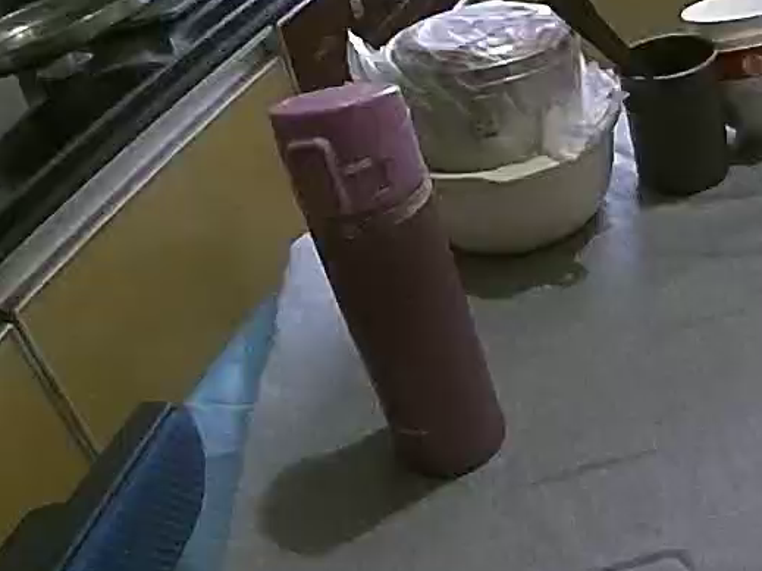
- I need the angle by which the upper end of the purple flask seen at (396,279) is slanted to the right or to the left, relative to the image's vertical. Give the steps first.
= Ends: upper (336,82); lower (462,473)
Result: left by 18 degrees
